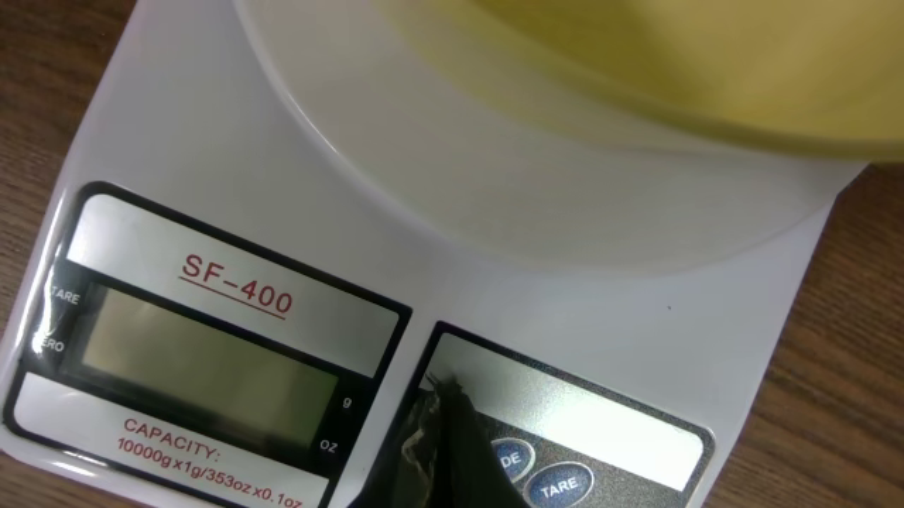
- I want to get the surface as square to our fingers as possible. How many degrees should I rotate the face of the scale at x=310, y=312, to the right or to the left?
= Turn it left by 3°
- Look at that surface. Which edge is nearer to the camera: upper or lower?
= Upper
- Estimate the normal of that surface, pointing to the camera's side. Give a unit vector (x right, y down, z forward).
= [0.05, 0.11, -0.99]
